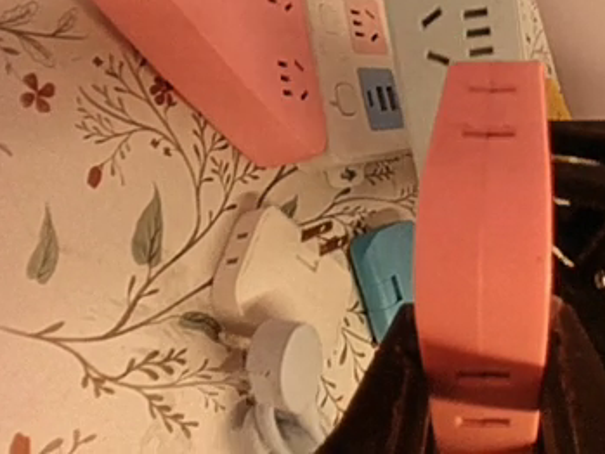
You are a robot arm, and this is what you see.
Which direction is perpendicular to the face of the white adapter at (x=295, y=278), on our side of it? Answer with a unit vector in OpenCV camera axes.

[0.83, -0.10, -0.55]

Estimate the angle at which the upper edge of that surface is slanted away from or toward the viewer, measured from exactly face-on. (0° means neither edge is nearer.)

away from the viewer by 6 degrees

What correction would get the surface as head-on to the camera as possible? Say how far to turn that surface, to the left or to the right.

turn it to the left by 55 degrees

